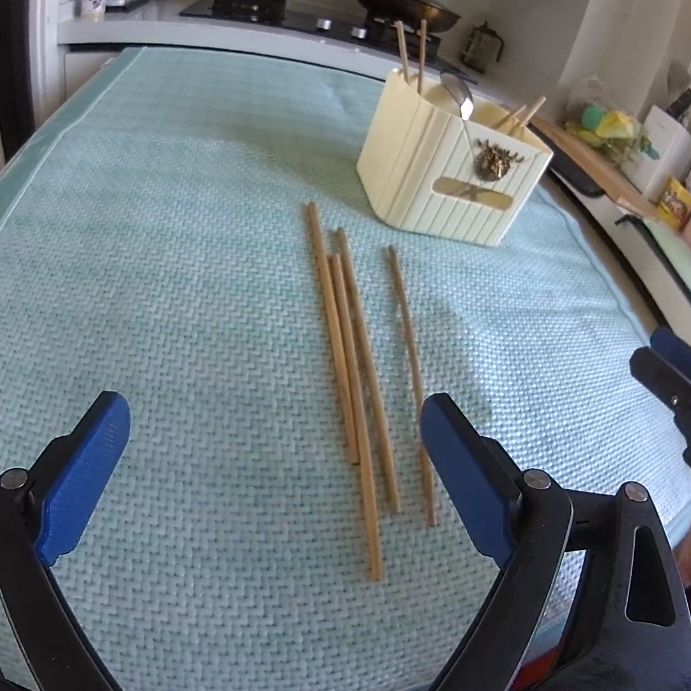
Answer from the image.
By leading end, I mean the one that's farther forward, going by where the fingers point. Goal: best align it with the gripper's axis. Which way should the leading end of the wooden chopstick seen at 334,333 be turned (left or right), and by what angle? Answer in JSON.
{"turn": "right", "degrees": 2}
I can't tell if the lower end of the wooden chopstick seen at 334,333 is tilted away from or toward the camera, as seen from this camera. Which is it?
toward
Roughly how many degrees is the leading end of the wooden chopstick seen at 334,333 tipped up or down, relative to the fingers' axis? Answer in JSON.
{"direction": "up", "degrees": 31}
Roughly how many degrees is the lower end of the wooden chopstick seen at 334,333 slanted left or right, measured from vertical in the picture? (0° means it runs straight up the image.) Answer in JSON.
{"direction": "right", "degrees": 9}
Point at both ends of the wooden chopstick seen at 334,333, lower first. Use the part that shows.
354,464 and 310,202
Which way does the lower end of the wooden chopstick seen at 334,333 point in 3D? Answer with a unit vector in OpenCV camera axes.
x=0.15, y=0.82, z=-0.56
